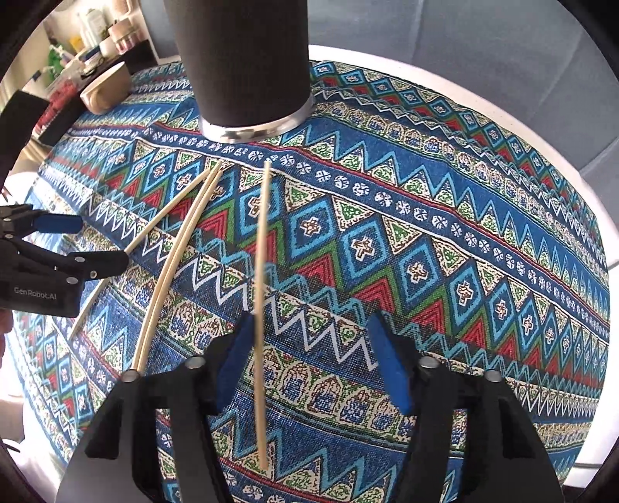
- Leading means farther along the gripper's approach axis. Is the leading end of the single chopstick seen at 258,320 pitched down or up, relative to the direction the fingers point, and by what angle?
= 54° up
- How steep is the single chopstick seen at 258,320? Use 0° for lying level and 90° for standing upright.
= 0°
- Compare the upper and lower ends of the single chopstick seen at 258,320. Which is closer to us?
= lower
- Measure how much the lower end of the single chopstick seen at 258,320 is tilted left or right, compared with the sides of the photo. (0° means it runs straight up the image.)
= 1° left
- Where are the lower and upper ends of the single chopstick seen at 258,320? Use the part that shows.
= 264,476 and 268,160
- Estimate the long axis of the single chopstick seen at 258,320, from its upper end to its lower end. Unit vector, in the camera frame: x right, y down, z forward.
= (0.02, 0.93, -0.38)
